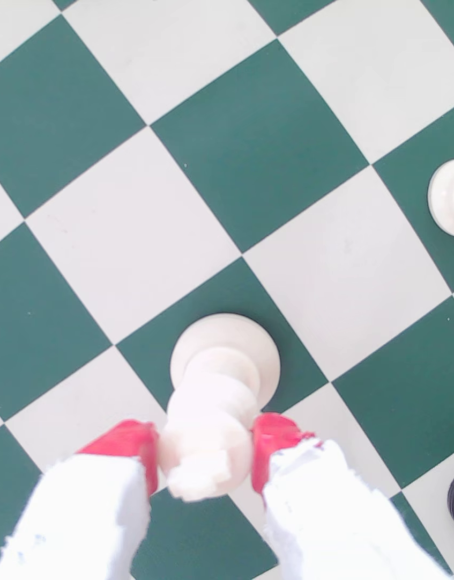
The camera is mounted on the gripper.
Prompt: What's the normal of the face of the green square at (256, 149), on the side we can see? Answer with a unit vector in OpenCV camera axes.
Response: x=-0.02, y=0.15, z=-0.99

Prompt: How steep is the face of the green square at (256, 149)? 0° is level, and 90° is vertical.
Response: 0 deg

